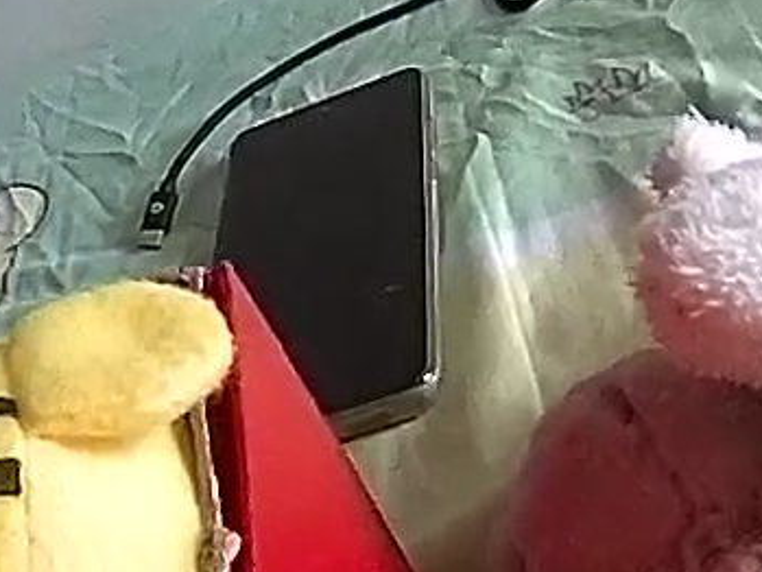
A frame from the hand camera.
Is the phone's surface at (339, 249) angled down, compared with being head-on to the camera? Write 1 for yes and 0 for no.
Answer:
0
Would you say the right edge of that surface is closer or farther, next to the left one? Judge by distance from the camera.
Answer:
closer
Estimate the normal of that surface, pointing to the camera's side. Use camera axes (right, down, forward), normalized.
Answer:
[-0.39, -0.73, -0.56]
